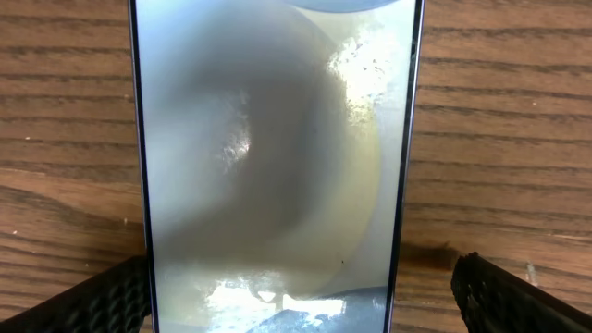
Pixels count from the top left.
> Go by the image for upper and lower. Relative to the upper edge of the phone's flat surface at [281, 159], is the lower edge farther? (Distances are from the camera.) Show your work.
Normal (right, down, forward): x=0.02, y=0.20, z=-0.98
Result: Yes
